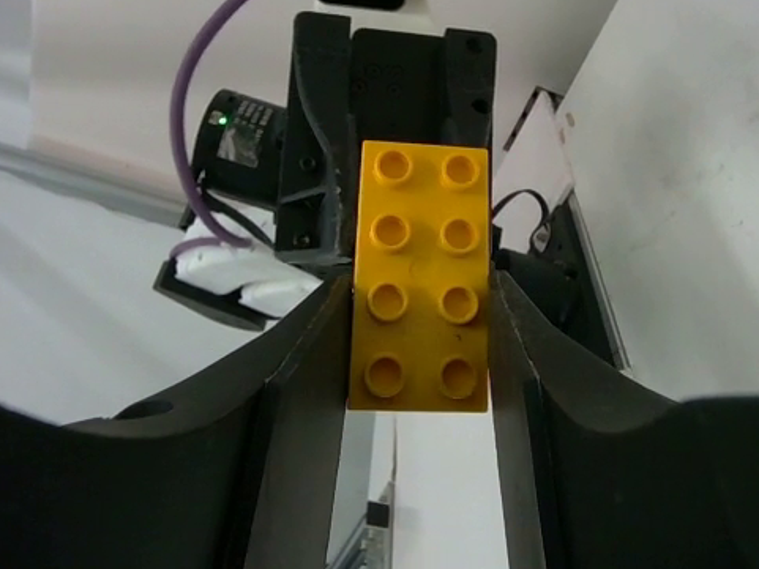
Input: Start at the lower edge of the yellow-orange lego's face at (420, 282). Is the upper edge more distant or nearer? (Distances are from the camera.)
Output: more distant
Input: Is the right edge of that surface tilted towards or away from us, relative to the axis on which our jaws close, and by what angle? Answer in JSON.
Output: {"direction": "away", "degrees": 6}
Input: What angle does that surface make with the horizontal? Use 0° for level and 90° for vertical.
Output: 77°
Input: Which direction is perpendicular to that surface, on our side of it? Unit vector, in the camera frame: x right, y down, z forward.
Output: [-0.01, -0.22, -0.97]
